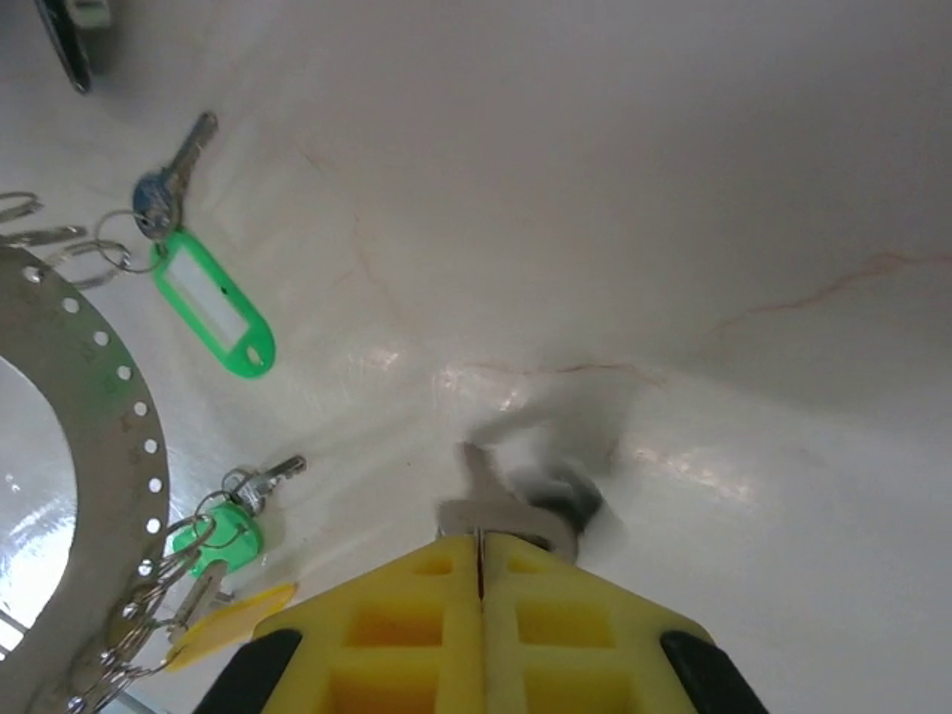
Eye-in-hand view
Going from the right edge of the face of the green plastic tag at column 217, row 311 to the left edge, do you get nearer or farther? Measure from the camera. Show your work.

Normal (right, down, forward): x=-0.37, y=0.32, z=-0.87
Result: Farther

